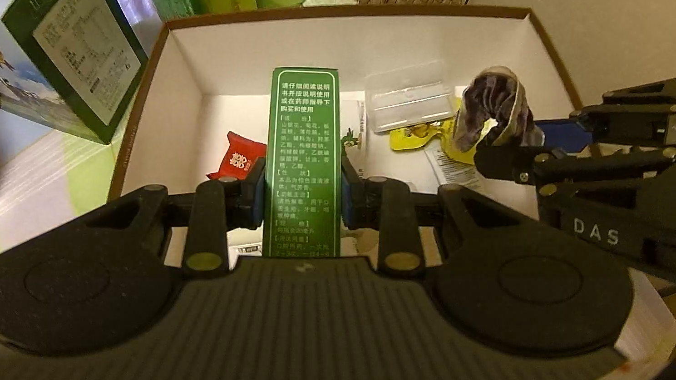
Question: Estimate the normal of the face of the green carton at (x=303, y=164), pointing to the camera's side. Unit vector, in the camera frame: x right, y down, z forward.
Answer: x=0.14, y=-0.15, z=-0.98

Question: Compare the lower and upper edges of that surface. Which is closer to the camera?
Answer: Lower.

